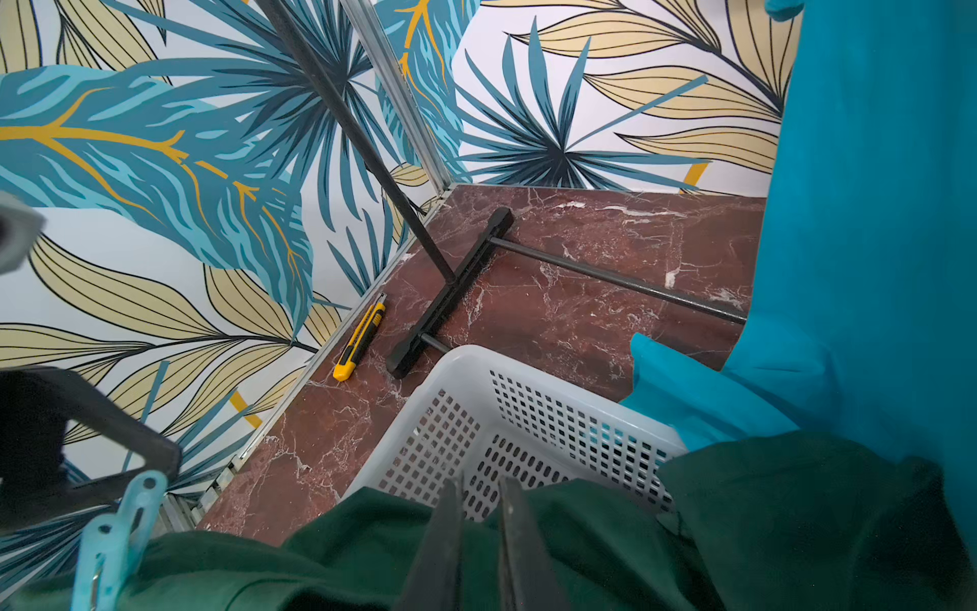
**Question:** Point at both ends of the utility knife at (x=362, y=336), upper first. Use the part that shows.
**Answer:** (x=386, y=295) and (x=336, y=380)

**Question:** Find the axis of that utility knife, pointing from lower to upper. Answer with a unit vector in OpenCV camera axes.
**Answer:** (0.32, -0.78, 0.53)

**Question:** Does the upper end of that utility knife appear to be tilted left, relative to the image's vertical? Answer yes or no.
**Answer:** no

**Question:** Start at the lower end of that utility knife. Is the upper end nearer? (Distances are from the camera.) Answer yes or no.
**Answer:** no

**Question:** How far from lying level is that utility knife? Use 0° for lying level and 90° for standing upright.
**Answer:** 1°

